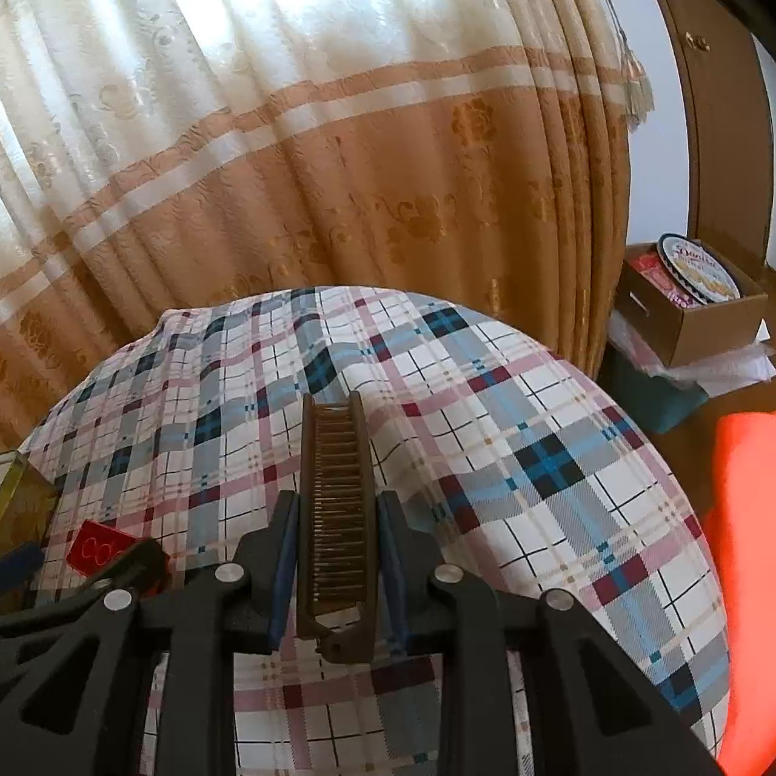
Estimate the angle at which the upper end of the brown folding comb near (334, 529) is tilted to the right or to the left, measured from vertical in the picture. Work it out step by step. Ends: upper (331, 392); lower (338, 664)
Result: Left by 1 degree.
